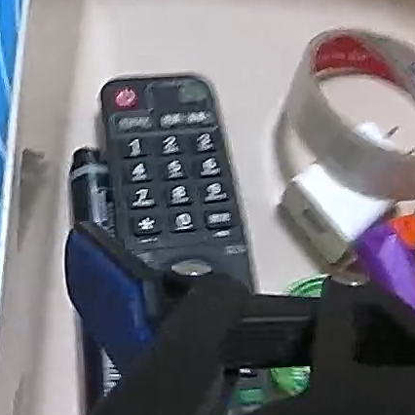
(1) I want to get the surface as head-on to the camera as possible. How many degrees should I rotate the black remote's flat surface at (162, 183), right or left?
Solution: Turn it left by 10 deg
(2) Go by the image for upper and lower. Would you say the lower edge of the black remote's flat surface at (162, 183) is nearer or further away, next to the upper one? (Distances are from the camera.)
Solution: Nearer
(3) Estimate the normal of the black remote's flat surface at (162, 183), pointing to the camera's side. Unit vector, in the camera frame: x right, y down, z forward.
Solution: [0.20, -0.47, -0.86]
